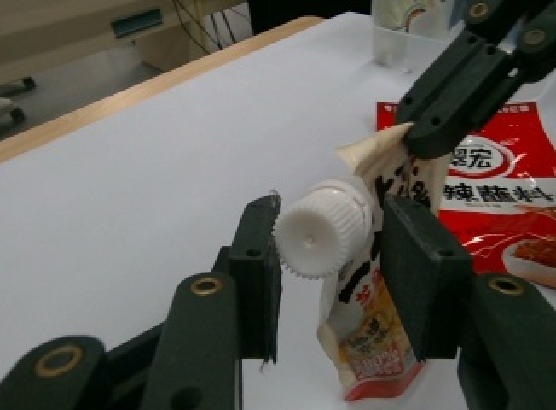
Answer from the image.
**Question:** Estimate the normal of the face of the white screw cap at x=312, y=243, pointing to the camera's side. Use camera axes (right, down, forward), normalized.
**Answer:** (-0.21, 0.29, -0.93)

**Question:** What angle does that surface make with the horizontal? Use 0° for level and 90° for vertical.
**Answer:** 64°

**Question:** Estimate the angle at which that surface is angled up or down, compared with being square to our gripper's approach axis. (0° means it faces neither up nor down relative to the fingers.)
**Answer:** 0°

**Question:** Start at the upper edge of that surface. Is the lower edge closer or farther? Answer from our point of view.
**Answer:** Farther

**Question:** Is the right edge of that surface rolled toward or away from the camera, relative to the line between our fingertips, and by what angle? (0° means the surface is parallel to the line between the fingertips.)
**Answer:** Toward by 10°

